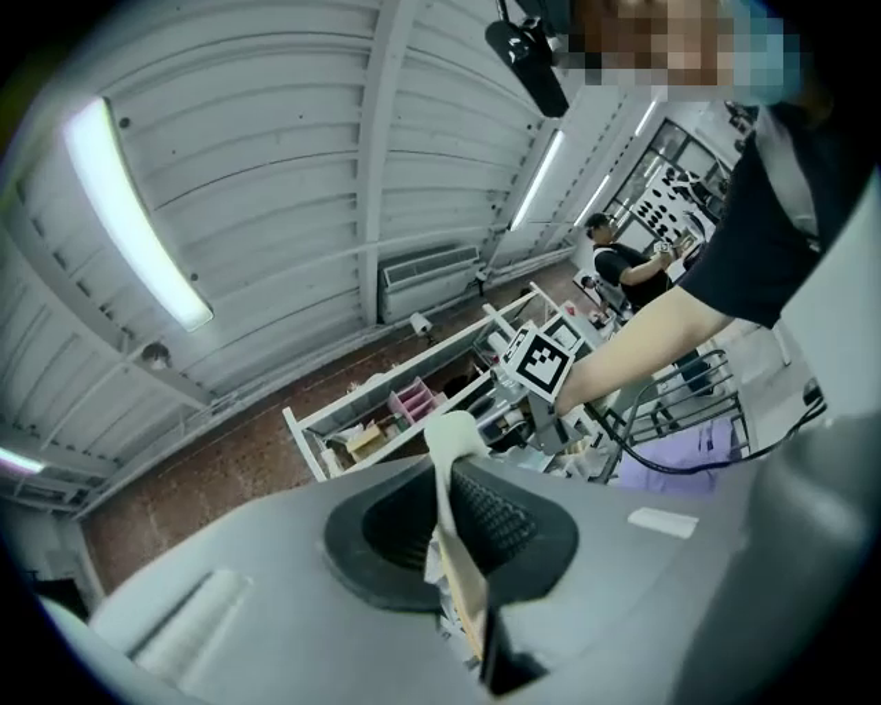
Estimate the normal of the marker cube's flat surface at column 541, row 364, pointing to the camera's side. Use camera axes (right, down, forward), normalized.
[0.00, -0.17, -0.99]

